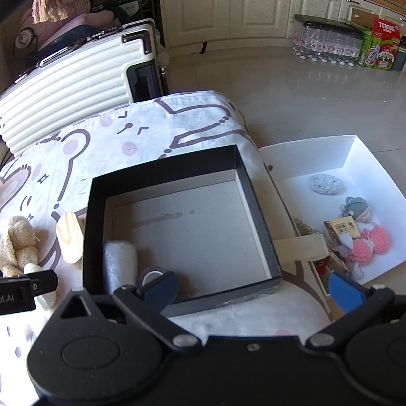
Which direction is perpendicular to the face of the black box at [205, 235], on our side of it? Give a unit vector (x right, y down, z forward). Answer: (-0.12, -0.56, -0.82)
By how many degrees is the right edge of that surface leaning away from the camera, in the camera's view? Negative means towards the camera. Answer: -8
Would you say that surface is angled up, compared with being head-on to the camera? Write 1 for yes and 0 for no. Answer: 1
